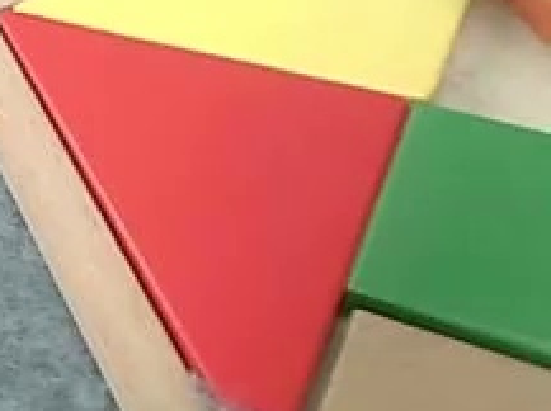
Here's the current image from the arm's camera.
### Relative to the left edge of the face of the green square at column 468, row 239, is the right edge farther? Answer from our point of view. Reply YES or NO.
YES

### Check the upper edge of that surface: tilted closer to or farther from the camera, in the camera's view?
farther from the camera

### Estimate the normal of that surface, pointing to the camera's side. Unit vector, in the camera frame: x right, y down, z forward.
[0.10, -0.50, -0.86]

